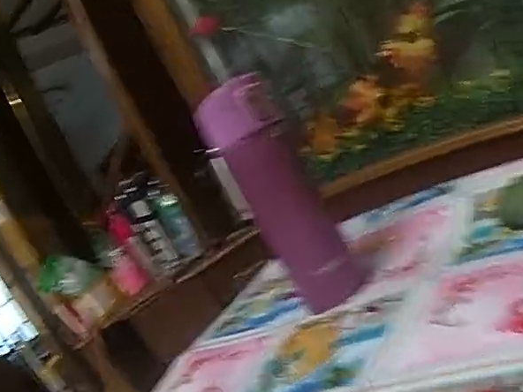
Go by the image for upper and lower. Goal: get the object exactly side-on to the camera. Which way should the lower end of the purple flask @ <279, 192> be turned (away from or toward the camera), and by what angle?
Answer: turn it toward the camera by 7°
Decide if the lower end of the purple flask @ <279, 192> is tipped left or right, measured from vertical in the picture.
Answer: right
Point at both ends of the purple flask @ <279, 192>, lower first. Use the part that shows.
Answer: <340, 302> and <221, 84>
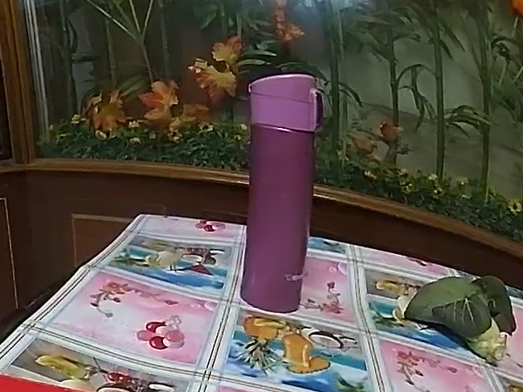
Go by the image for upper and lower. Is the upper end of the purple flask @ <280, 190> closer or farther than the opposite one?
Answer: closer
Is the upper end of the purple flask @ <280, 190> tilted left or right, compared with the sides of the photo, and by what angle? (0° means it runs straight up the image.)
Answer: right by 3°
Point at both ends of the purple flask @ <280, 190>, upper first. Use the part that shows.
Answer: <282, 70> and <267, 310>
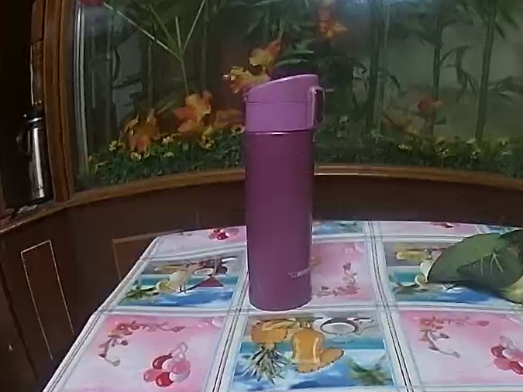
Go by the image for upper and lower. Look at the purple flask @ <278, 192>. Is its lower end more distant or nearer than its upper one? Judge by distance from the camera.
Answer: more distant
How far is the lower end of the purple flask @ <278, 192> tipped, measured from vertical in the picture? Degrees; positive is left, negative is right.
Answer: -1
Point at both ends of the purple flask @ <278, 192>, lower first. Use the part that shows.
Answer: <284, 311> and <278, 74>
